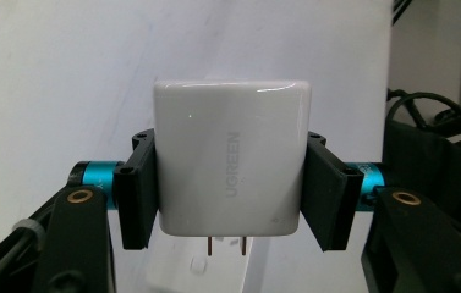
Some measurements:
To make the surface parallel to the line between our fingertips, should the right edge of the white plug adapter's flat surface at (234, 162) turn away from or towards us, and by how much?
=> Turn it away from us by 1°
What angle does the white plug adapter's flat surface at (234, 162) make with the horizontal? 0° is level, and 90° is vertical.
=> 35°
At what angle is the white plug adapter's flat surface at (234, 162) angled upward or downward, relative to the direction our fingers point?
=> Up by 1°
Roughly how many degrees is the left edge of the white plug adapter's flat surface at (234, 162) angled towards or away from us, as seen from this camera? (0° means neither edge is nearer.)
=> Towards by 6°
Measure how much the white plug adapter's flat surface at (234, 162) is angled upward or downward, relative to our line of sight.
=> Down by 20°
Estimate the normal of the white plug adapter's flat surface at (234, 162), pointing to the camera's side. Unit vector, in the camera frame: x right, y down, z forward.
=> [0.08, 0.28, -0.96]
